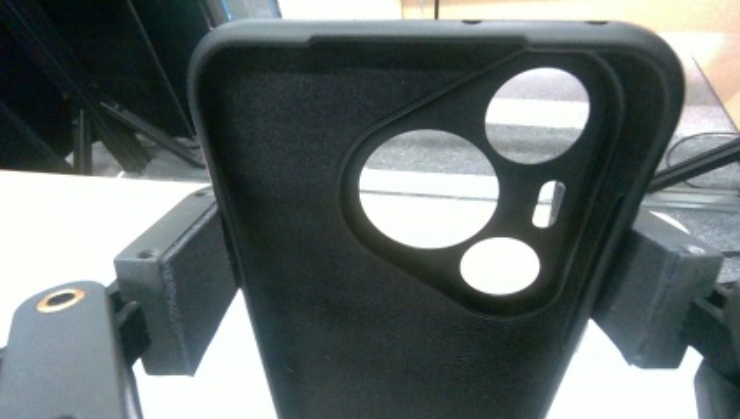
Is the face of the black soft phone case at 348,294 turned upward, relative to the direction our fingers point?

no

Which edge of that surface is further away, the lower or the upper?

lower

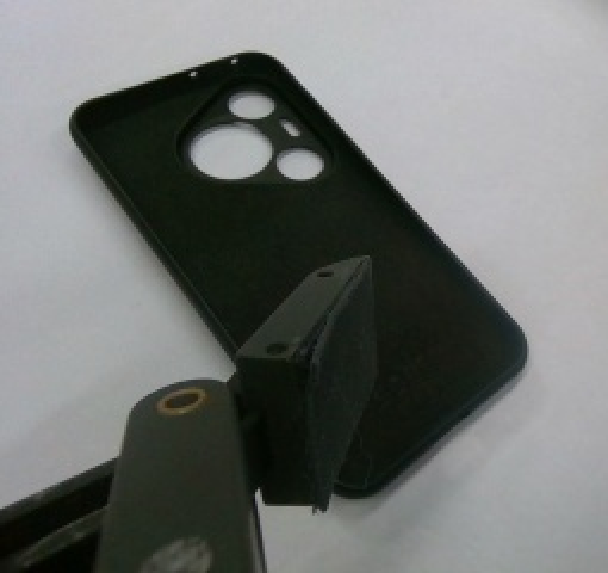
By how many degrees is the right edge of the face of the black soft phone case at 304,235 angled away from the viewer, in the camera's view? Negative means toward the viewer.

-3

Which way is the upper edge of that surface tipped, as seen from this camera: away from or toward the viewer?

away

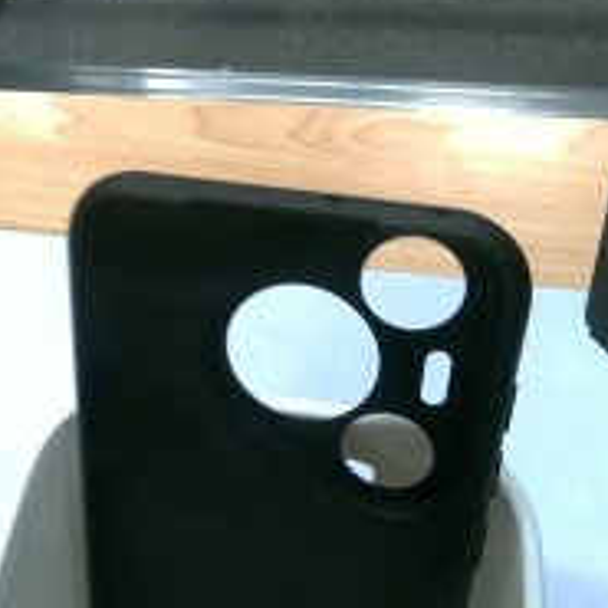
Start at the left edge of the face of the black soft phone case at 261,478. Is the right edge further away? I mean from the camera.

no

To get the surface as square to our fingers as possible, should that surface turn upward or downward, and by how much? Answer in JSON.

{"turn": "up", "degrees": 3}

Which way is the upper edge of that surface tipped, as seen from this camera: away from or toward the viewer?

toward

